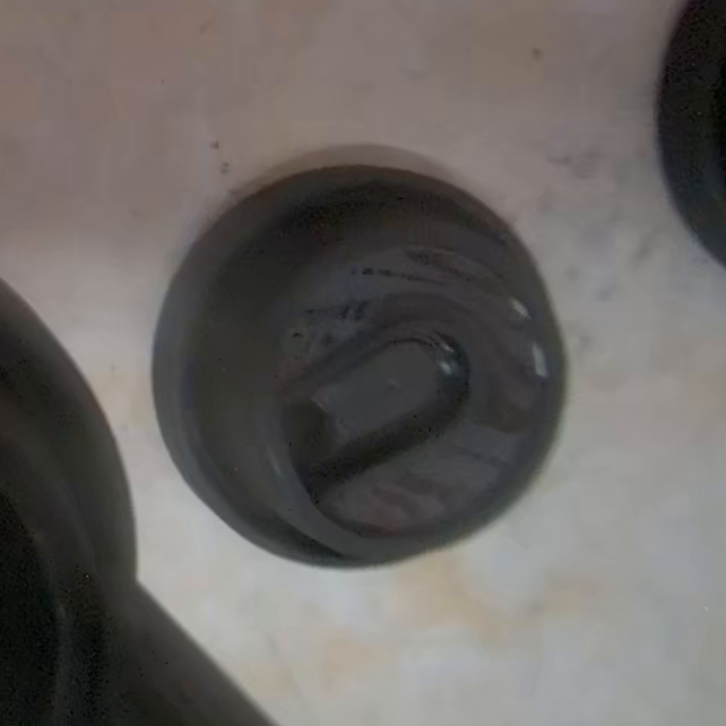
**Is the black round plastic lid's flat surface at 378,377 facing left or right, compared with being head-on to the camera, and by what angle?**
Right by 39°

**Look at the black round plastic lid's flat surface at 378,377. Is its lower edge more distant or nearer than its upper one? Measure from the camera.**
More distant

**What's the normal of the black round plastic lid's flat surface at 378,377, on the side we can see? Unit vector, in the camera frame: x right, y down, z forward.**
x=0.61, y=0.24, z=-0.76

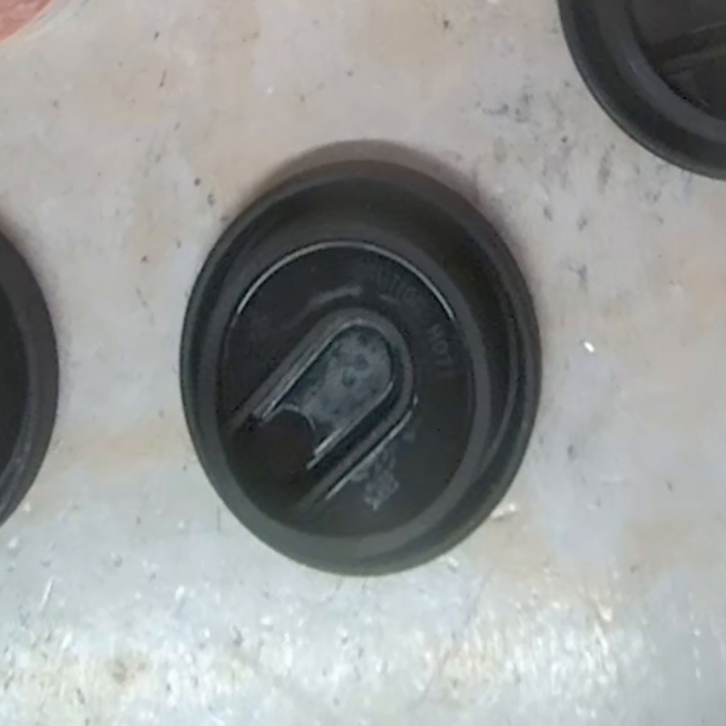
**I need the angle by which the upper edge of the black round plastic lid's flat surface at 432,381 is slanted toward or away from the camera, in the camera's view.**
Toward by 17°

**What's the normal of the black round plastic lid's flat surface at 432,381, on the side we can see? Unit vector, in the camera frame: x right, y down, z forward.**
x=-0.17, y=0.28, z=-0.95

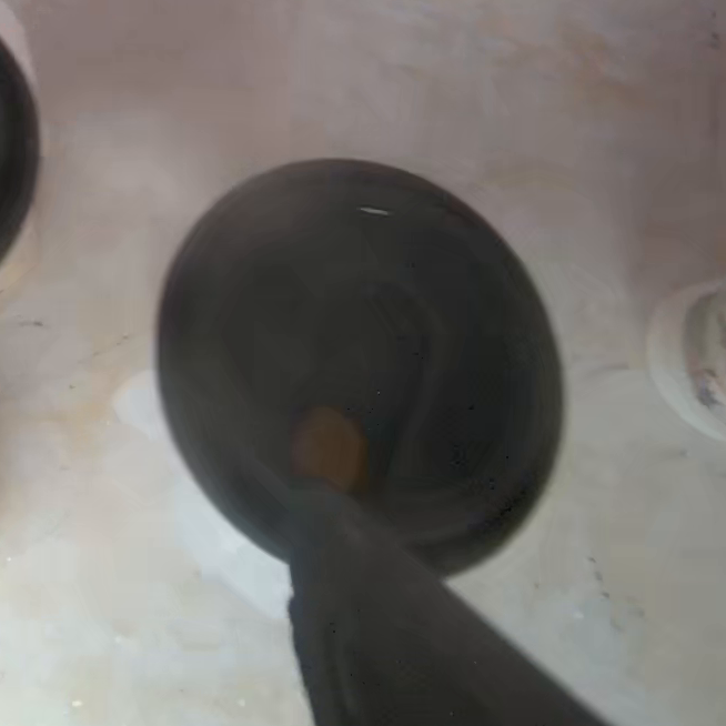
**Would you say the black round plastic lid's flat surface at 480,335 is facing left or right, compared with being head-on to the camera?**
Right

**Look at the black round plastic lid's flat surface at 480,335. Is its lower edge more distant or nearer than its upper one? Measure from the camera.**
Nearer

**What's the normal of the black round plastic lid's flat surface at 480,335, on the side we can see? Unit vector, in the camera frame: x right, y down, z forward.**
x=0.36, y=-0.08, z=-0.93

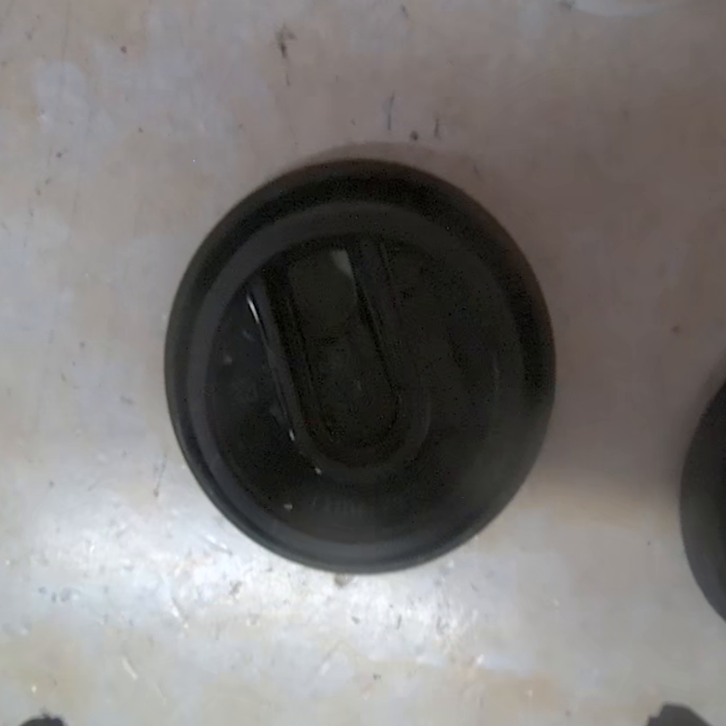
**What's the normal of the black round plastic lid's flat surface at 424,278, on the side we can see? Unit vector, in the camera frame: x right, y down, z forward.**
x=-0.02, y=0.16, z=-0.99

